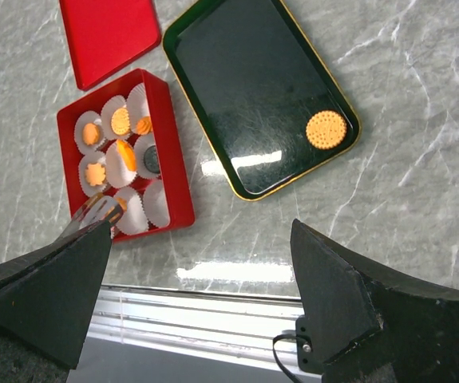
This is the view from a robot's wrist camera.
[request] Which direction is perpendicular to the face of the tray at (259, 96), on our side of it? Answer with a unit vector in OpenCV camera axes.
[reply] (-0.39, -0.03, -0.92)
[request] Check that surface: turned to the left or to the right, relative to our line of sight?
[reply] Left
